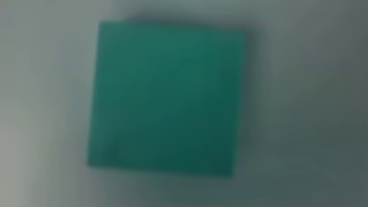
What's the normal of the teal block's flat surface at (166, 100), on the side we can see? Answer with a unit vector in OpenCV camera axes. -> x=0.04, y=-0.03, z=-1.00
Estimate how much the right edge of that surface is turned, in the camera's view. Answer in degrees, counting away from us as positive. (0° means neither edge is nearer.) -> 1
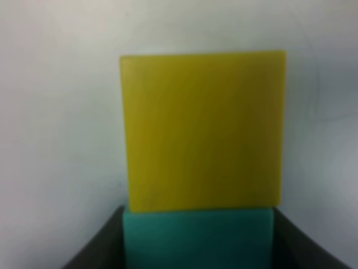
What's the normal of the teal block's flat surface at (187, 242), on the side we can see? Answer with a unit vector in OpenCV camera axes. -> x=0.00, y=0.19, z=-0.98
